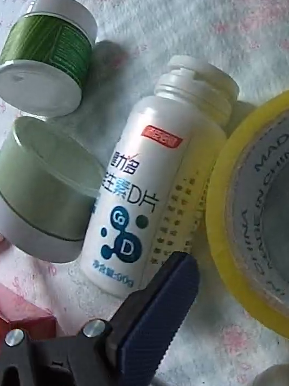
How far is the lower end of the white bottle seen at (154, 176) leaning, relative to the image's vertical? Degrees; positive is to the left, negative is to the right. 23
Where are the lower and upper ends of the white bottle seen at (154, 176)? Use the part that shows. (112, 293) and (211, 64)
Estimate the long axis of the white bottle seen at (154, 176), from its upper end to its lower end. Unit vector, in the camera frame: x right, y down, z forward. x=-0.41, y=0.91, z=0.02
